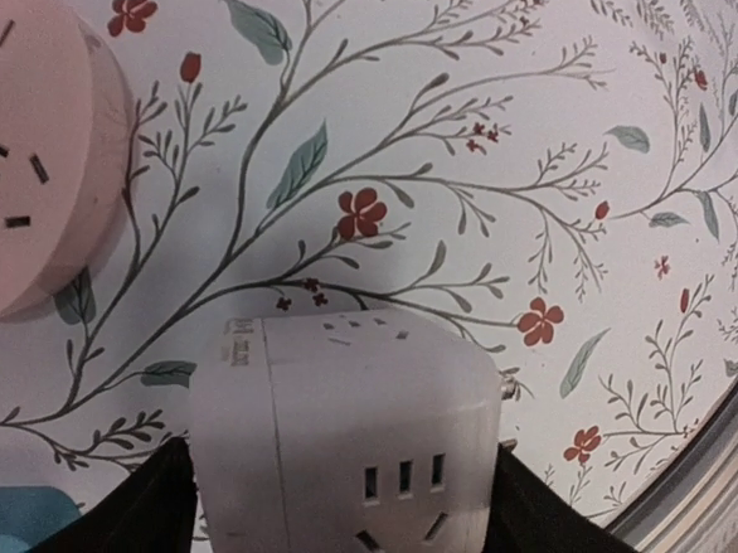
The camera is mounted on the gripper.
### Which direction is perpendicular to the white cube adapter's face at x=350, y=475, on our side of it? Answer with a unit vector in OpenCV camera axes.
(0.23, 0.09, -0.97)

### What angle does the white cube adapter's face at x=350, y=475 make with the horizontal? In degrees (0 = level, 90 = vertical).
2 degrees

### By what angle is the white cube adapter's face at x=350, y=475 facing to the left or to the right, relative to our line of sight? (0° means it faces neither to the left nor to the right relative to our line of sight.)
to the right by 13 degrees

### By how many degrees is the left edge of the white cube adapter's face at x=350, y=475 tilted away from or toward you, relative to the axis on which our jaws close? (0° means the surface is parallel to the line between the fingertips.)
toward me by 8 degrees

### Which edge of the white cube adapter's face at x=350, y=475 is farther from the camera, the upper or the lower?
the lower edge

